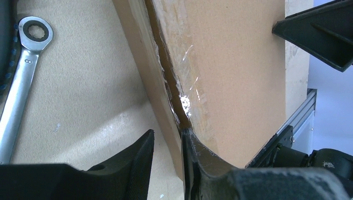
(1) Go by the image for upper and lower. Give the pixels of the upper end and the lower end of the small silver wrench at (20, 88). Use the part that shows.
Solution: (39, 18) and (0, 164)
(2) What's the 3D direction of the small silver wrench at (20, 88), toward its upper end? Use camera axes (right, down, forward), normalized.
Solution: x=0.27, y=-0.96, z=-0.02
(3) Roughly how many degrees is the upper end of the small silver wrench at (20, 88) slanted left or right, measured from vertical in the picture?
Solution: 15° right
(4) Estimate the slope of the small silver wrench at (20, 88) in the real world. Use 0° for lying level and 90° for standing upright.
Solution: 2°
